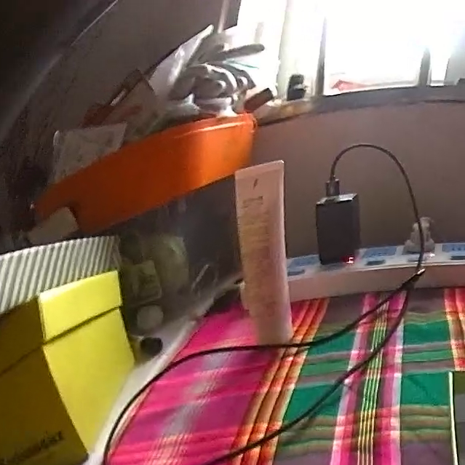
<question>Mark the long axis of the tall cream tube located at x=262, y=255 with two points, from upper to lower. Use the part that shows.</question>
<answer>x=259, y=164 and x=273, y=345</answer>
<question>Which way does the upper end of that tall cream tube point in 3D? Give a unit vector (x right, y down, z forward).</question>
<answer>[-0.17, -0.98, -0.08]</answer>
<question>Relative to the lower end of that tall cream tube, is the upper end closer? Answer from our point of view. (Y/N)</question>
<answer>Y</answer>
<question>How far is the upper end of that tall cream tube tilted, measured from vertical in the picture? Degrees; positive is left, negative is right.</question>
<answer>4</answer>
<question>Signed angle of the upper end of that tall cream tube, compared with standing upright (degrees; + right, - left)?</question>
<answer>2</answer>
